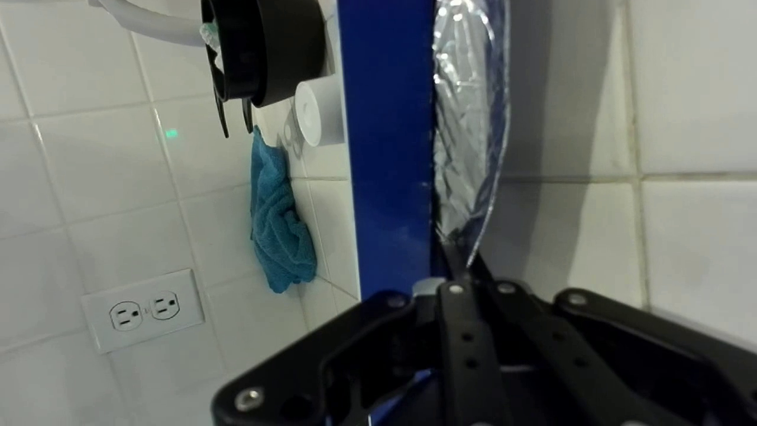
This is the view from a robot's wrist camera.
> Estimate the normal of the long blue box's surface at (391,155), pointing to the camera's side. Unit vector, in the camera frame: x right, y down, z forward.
[0.14, 0.24, -0.96]
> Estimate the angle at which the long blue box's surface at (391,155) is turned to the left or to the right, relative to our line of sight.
10 degrees to the right.
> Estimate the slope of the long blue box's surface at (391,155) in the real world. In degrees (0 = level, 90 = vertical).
69 degrees.
